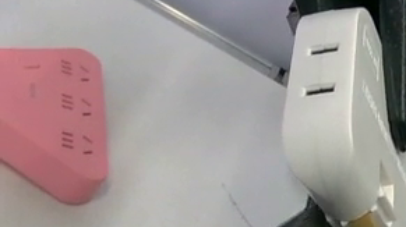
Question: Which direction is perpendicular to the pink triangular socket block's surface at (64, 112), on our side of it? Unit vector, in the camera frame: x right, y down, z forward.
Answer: (0.58, -0.62, -0.53)

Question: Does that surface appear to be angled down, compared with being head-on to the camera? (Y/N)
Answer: N

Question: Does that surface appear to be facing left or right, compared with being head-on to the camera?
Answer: Right

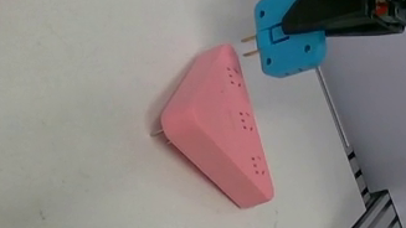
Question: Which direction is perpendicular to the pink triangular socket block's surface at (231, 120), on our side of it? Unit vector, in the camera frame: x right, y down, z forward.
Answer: (0.81, -0.33, -0.49)

